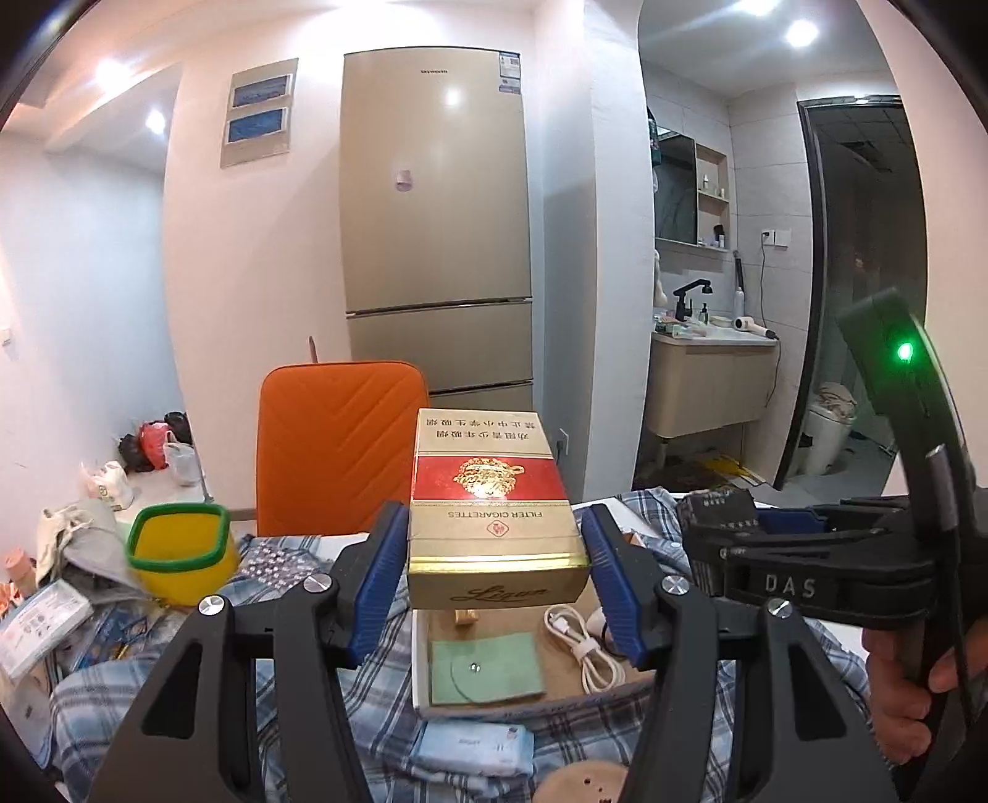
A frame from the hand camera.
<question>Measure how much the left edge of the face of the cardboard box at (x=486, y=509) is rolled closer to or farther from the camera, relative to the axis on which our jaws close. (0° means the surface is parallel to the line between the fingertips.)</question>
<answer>6 degrees closer</answer>
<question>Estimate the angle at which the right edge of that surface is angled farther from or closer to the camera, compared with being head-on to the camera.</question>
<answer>7 degrees farther</answer>
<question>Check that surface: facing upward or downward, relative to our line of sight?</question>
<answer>up</answer>
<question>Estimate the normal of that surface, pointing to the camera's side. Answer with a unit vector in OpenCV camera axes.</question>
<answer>(0.11, -0.83, -0.55)</answer>
